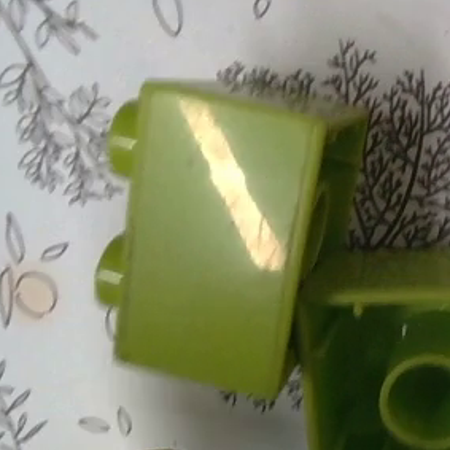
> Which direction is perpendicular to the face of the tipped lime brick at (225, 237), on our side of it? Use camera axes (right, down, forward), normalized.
[-0.37, 0.21, -0.90]
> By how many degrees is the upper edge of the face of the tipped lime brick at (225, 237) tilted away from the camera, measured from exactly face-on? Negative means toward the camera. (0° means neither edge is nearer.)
-15
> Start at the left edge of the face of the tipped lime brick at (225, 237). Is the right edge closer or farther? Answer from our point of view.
Closer
